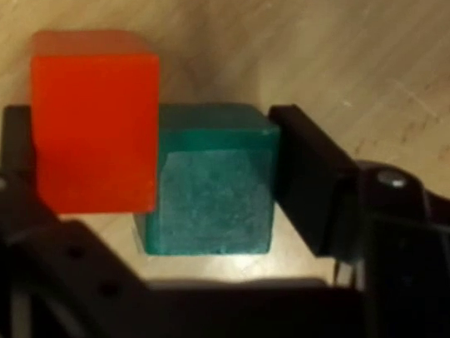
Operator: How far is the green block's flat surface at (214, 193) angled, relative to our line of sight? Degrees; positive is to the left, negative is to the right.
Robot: -15
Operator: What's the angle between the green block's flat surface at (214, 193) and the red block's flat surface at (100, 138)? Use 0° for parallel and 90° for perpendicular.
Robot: 1 deg
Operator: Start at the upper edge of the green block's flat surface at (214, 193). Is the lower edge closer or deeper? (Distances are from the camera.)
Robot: Deeper
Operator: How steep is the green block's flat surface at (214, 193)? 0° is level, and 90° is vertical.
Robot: 3 deg
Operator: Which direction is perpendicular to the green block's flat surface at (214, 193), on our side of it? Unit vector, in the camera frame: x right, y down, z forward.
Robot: x=0.26, y=0.33, z=-0.91
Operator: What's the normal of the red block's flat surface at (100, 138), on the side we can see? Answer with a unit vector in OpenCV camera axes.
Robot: x=0.27, y=0.33, z=-0.90
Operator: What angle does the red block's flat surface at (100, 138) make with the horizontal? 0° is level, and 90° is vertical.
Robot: 2 deg
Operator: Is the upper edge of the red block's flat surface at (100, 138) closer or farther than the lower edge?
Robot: Closer
